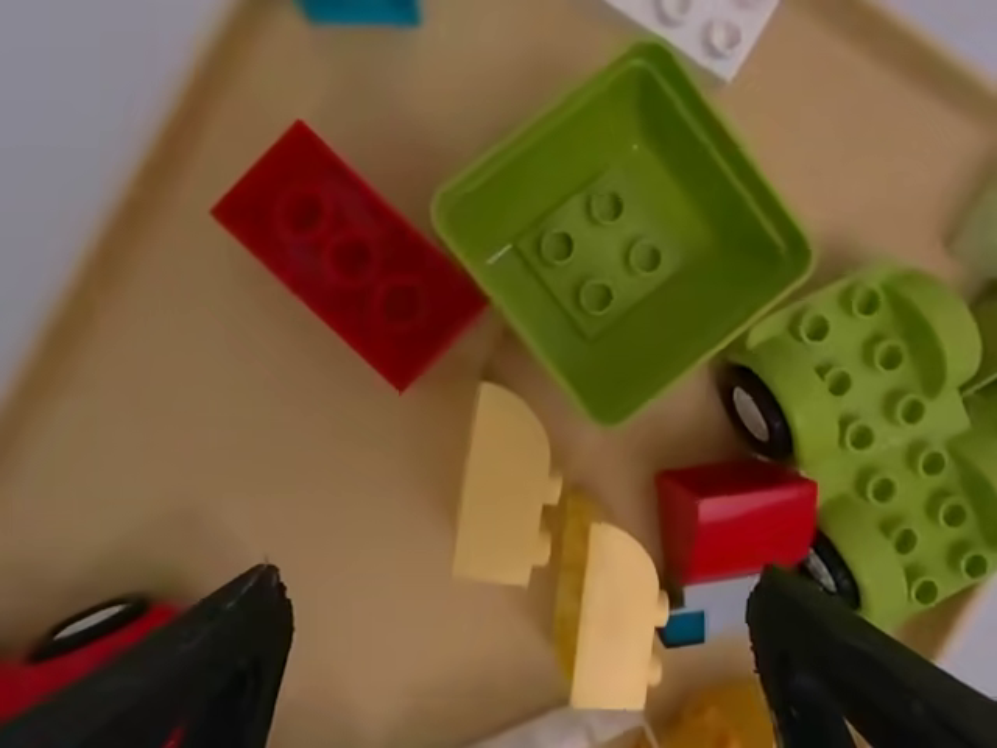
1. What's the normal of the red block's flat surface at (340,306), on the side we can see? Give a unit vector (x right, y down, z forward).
(0.14, -0.04, -0.99)
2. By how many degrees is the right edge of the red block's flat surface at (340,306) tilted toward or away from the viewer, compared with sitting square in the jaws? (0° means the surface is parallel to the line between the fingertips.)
9° away from the viewer
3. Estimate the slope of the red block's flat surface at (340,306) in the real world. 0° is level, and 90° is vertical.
8°
